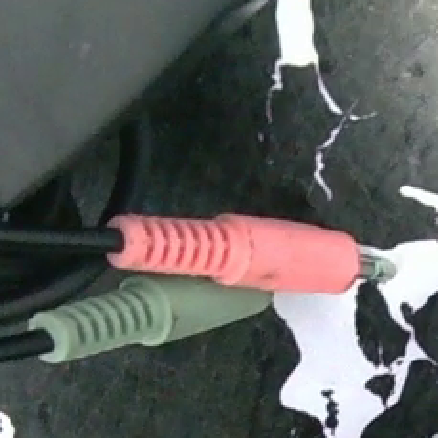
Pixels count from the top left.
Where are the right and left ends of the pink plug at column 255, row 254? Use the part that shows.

column 389, row 269 and column 109, row 238

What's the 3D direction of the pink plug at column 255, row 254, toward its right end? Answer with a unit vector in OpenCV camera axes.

[0.83, 0.10, 0.55]

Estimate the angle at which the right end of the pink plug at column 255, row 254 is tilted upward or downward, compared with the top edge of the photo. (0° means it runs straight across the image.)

6° down

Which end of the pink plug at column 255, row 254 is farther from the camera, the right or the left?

Right

